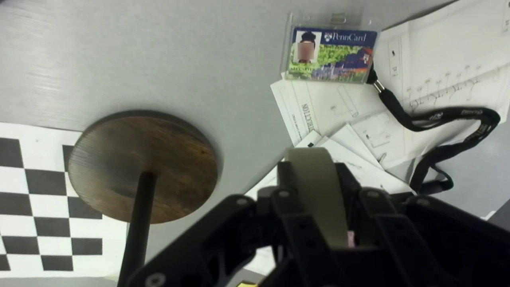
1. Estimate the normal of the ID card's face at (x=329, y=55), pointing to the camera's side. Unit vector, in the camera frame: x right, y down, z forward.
(0.03, 0.55, -0.84)
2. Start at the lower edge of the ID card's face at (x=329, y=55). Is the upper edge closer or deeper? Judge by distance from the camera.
Closer
